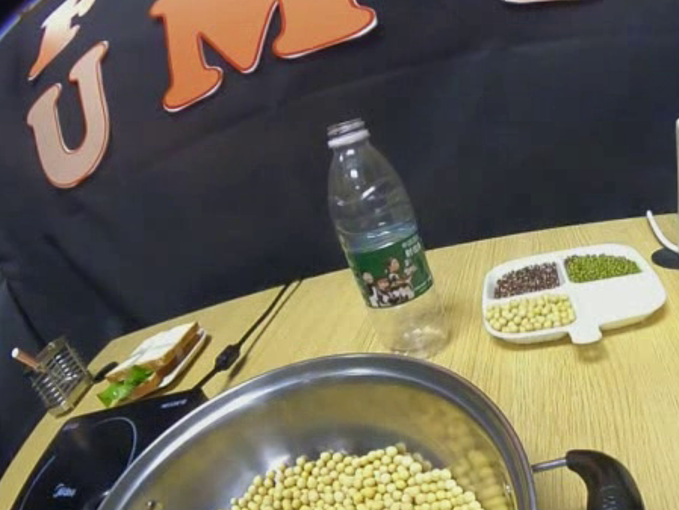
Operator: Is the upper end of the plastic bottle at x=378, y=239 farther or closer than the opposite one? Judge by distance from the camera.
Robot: Closer
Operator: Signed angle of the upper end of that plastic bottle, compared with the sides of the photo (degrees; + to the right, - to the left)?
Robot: -18
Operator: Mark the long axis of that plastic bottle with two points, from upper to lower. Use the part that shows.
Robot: x=345, y=121 and x=420, y=358
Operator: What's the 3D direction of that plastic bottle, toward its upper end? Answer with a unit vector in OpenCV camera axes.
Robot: x=-0.32, y=-0.94, z=-0.14
